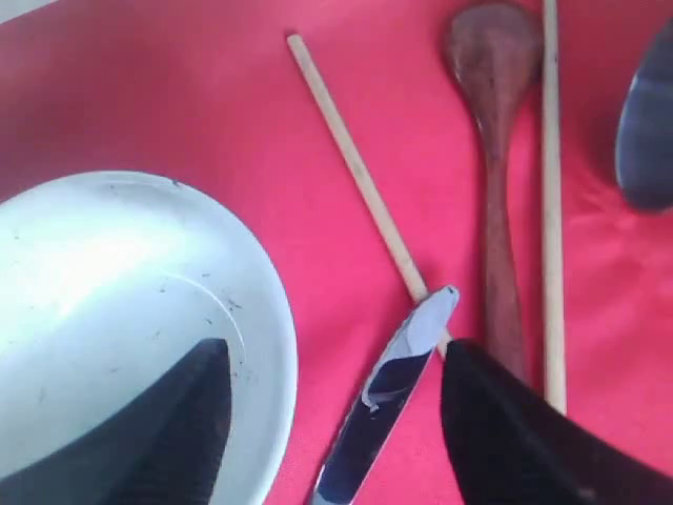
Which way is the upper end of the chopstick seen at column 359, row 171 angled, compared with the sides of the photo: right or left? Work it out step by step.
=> Ends: upper column 292, row 35; lower column 423, row 300
Result: left
